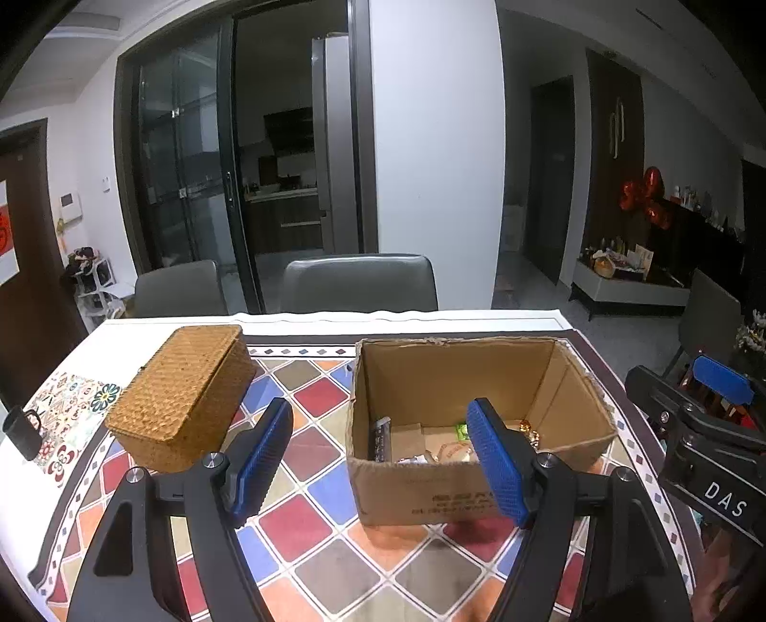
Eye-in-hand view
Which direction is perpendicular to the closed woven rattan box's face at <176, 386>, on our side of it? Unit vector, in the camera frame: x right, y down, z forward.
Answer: [-0.03, -0.87, -0.48]
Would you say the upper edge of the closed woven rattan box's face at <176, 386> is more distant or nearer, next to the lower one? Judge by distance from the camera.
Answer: more distant
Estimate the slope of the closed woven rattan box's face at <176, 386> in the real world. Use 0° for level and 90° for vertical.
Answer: 0 degrees
